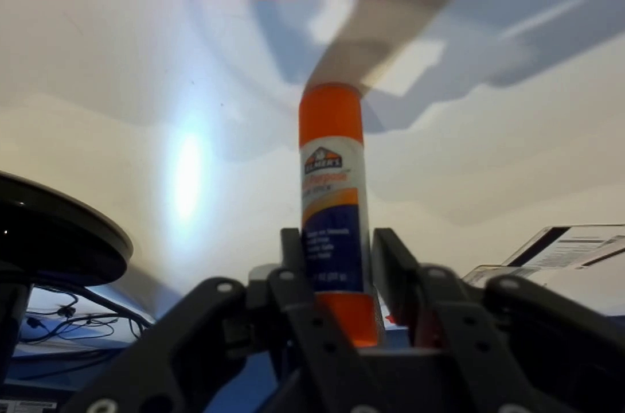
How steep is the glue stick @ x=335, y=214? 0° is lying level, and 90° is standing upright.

81 deg.

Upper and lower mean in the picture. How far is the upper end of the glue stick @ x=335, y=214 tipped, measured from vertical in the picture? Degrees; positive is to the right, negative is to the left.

-5

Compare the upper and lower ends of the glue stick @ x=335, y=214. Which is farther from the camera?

Upper.

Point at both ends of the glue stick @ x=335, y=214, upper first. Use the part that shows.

x=322, y=85 and x=347, y=346

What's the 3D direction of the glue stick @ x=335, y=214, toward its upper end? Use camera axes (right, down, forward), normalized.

(-0.07, -0.94, 0.34)

